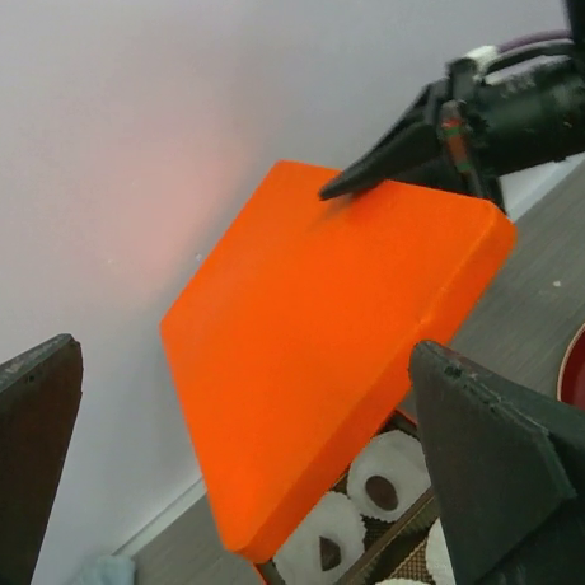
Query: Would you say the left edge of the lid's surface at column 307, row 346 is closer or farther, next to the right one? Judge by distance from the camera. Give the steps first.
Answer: Normal (right, down, forward): x=-0.72, y=-0.53, z=-0.45
Result: farther
